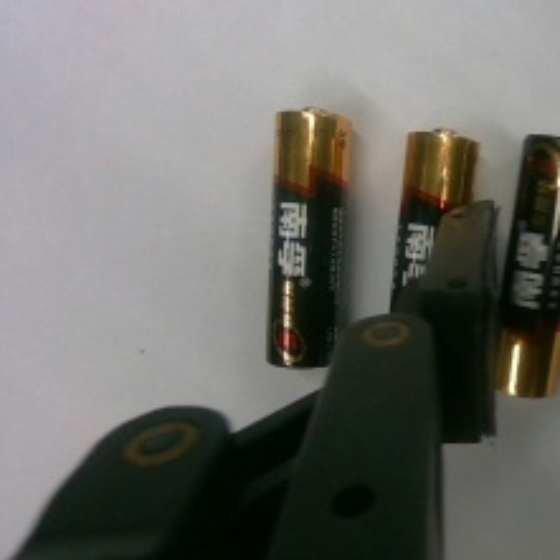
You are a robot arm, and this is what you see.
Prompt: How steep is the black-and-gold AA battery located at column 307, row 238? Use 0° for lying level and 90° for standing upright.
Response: 0°

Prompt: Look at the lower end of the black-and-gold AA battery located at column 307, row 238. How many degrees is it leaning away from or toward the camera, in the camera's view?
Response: Away by 5°

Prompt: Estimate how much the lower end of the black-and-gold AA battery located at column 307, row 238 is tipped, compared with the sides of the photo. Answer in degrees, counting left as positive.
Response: 3

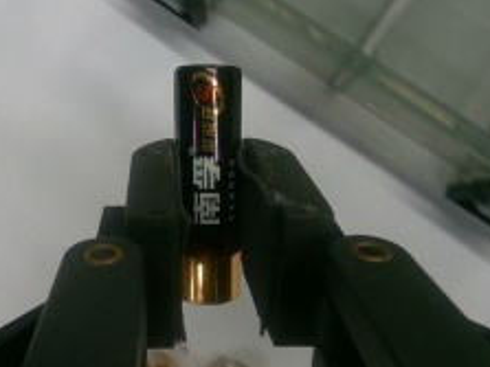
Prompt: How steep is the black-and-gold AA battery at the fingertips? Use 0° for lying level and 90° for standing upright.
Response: 8°

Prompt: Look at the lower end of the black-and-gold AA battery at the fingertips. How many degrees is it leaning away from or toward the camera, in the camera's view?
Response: Away by 7°

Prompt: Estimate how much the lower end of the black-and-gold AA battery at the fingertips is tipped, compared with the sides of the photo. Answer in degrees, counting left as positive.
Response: -1

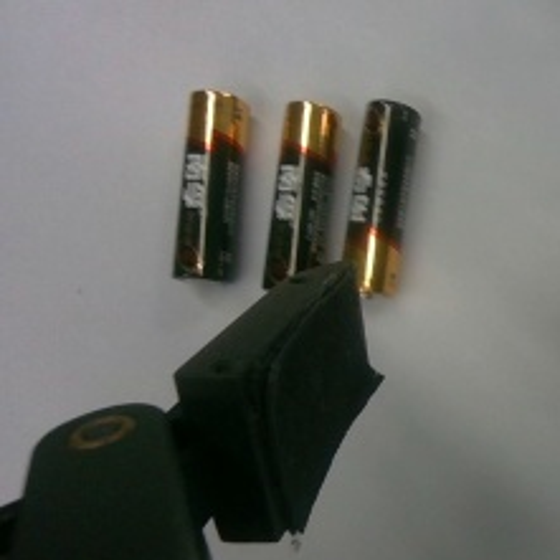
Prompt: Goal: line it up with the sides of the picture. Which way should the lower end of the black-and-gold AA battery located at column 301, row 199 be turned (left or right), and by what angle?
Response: Turn it right by 8°

